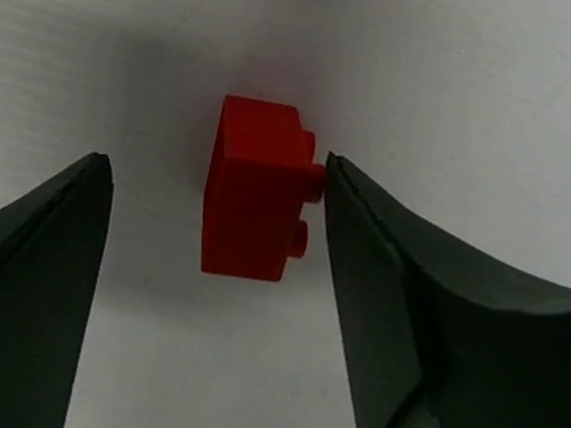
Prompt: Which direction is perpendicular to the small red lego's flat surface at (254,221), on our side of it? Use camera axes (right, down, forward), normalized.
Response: [0.07, 0.60, -0.80]

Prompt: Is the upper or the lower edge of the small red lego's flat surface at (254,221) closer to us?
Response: Upper.

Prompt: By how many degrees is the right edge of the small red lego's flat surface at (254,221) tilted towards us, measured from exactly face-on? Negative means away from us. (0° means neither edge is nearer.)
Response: -2

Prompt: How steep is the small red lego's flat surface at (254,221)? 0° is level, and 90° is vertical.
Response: 2 degrees.

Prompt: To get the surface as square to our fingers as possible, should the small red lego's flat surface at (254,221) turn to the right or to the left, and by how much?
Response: Turn it left by 1 degree.

